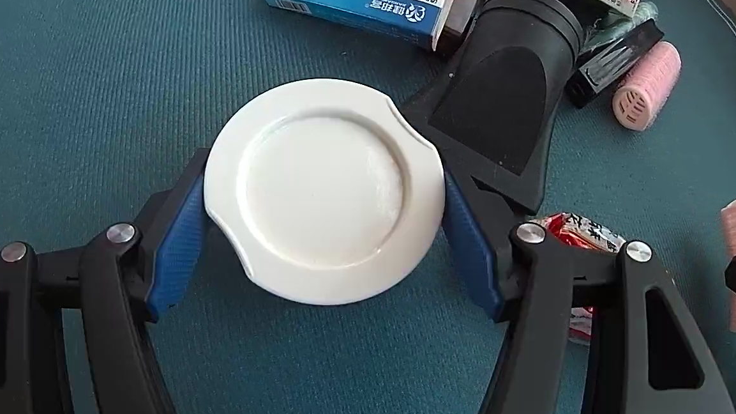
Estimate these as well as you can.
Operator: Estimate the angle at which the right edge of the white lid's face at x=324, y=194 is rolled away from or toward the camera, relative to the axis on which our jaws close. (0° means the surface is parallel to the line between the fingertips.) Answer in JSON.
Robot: {"direction": "away", "degrees": 5}
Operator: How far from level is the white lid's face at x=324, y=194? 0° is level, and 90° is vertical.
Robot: 2°.
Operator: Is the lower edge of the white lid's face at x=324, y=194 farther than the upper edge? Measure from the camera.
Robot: No.
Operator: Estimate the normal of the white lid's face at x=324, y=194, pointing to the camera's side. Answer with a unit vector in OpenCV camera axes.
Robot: (0.20, -0.25, -0.95)
